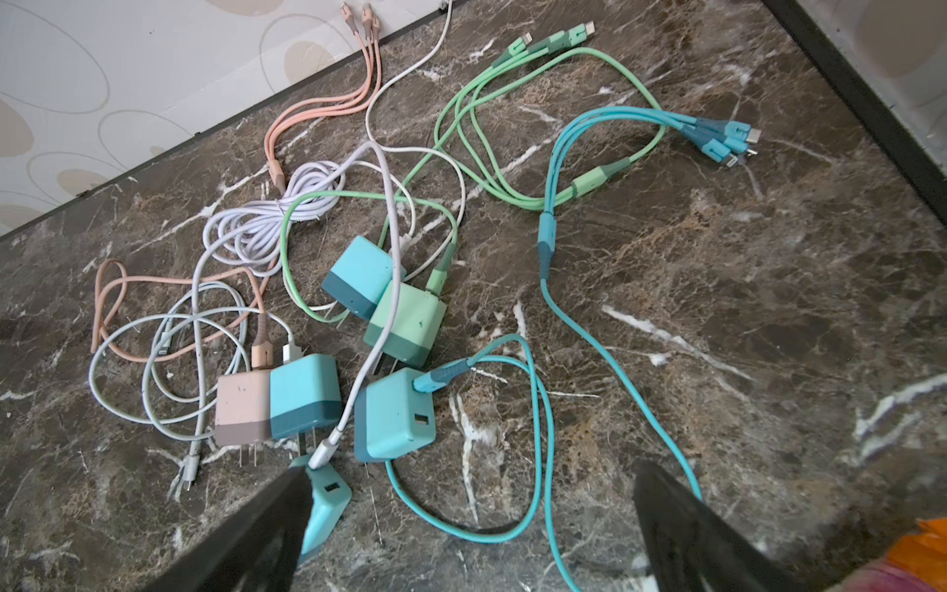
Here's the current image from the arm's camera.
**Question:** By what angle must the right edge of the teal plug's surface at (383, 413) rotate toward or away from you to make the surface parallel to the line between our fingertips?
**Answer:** turn it away from me by 33 degrees

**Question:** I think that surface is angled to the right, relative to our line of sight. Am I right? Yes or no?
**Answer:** no

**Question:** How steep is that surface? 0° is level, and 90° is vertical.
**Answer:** 19 degrees

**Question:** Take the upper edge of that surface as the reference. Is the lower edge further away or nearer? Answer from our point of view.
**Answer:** nearer

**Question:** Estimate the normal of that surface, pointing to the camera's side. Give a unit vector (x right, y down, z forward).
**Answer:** [-0.53, -0.36, -0.77]

